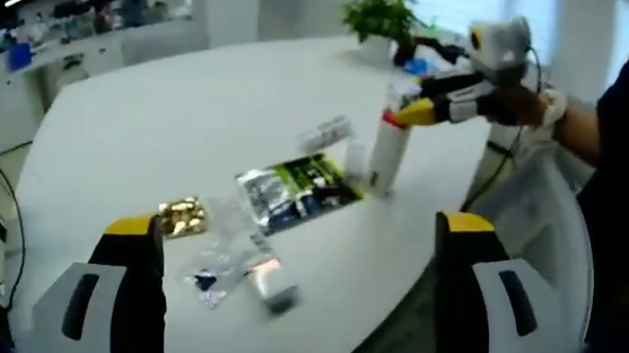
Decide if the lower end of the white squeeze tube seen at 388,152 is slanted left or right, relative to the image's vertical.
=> Left.
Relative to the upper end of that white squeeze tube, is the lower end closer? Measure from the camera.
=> No.
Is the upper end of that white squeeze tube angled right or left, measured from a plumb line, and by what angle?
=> Left by 6°.
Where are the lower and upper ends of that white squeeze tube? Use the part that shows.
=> 379,195 and 394,109
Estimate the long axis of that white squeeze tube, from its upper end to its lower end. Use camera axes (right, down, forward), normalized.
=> x=-0.01, y=0.79, z=0.62
